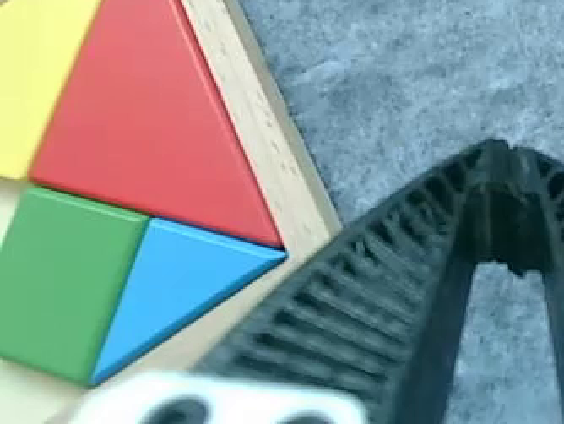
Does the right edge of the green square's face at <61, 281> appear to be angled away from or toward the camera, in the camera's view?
Toward the camera.
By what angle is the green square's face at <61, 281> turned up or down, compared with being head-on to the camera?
Up by 6°.
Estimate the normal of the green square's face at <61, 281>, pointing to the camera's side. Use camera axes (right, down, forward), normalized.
[-0.52, -0.11, -0.84]
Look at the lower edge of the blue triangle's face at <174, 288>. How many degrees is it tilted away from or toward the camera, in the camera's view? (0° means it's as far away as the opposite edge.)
Toward the camera by 4°.
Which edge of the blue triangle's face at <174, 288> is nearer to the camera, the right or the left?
The right edge.
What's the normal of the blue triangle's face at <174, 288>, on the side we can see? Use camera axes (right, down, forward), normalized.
[-0.52, -0.11, -0.85]
